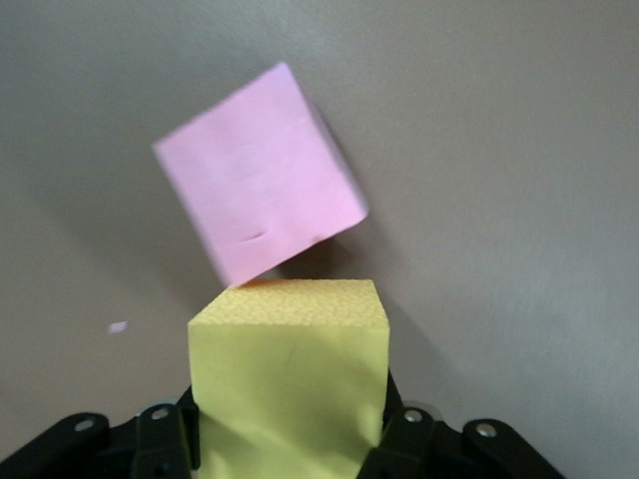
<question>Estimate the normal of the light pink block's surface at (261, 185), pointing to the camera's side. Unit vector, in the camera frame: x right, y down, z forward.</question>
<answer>x=-0.15, y=0.12, z=-0.98</answer>
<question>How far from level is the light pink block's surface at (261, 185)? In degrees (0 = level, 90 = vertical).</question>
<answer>0°</answer>
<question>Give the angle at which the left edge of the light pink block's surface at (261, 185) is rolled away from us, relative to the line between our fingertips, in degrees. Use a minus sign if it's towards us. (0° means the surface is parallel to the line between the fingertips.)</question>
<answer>8</answer>
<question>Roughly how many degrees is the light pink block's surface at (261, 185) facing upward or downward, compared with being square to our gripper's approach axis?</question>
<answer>2° down</answer>
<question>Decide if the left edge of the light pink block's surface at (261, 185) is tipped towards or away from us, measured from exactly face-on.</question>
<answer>Away</answer>
